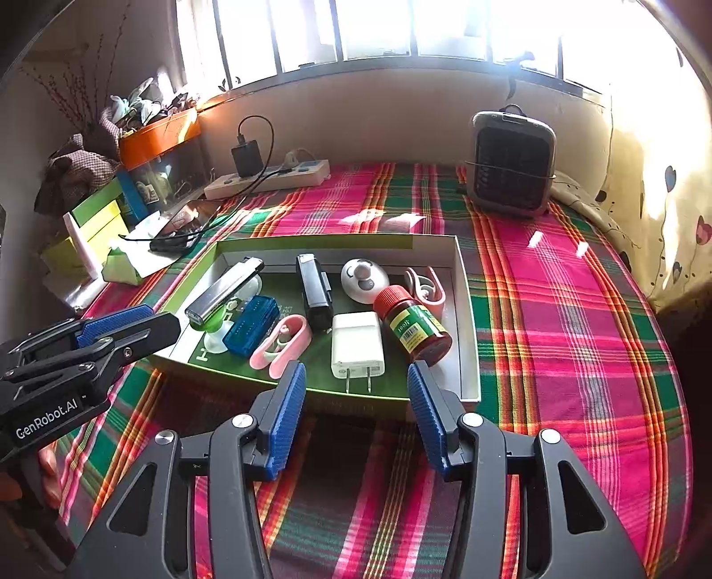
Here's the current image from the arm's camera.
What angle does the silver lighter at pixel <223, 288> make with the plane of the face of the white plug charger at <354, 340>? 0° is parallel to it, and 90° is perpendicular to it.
7°
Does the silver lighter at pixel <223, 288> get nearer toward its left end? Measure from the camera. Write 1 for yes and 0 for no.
1
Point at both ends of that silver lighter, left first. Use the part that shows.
<190, 320> and <259, 256>
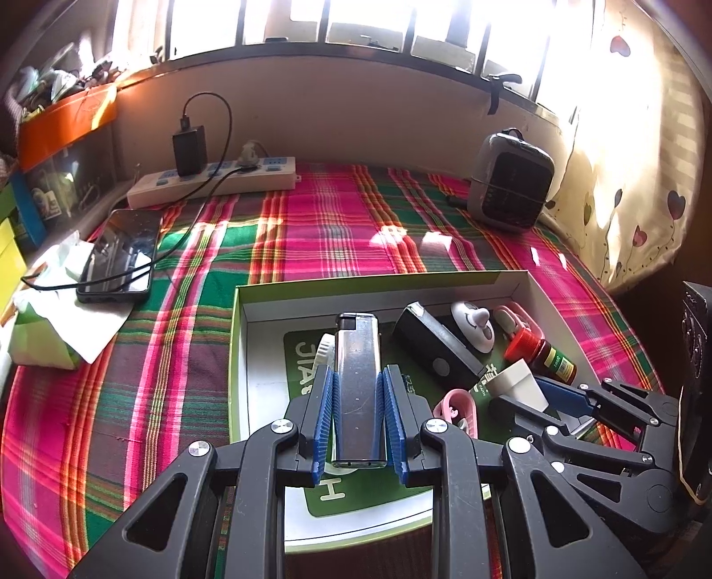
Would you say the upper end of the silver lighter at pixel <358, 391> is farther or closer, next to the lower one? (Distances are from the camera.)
farther
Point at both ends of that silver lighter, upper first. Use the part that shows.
<356, 313> and <359, 468>
